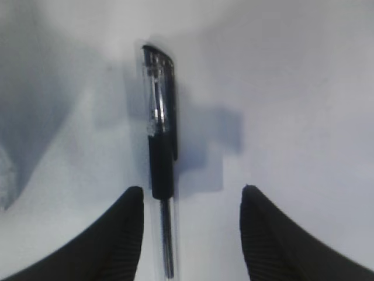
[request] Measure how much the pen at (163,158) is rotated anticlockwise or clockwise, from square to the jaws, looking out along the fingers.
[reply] 1 degree anticlockwise
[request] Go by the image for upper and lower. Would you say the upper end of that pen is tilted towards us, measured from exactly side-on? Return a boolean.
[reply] True
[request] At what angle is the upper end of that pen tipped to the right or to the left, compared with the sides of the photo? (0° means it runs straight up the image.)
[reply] 2 degrees left
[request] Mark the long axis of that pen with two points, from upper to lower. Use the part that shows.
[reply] (158,45) and (167,280)
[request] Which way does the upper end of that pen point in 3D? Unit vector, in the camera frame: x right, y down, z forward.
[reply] [-0.01, -0.94, -0.33]
